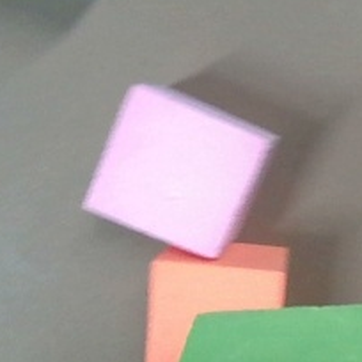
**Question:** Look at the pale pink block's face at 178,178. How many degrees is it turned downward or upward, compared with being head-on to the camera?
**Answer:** 6° down.

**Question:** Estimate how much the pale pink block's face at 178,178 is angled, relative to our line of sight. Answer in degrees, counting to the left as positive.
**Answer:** 11

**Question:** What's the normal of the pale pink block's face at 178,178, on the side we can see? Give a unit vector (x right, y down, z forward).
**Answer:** (-0.19, 0.11, -0.98)

